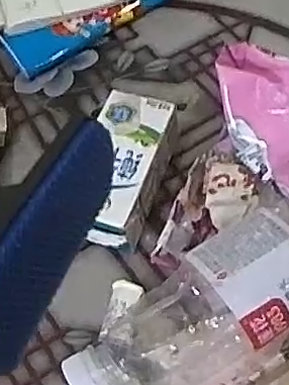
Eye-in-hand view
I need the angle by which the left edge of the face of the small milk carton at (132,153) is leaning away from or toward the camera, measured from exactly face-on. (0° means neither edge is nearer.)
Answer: 10° away
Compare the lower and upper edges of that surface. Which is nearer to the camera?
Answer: lower
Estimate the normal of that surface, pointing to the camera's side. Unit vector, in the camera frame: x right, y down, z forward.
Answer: (-0.14, -0.53, -0.84)
